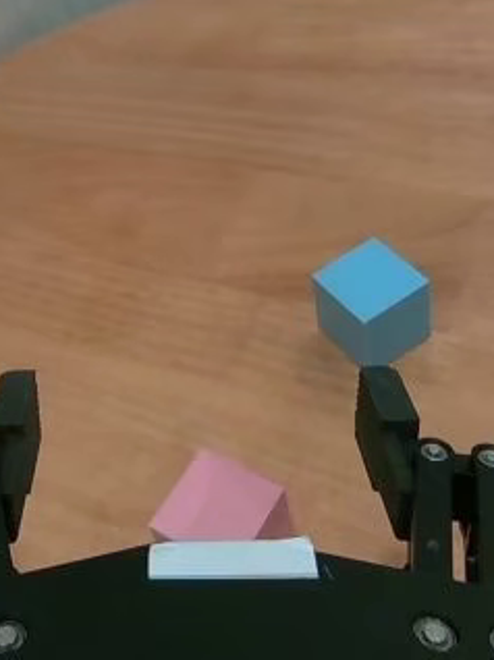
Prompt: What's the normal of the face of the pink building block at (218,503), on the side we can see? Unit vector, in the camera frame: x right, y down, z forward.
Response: [-0.16, -0.63, -0.76]

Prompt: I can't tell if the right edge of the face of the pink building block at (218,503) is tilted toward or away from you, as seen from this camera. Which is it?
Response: toward me

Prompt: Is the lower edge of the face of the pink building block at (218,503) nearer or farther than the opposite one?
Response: nearer

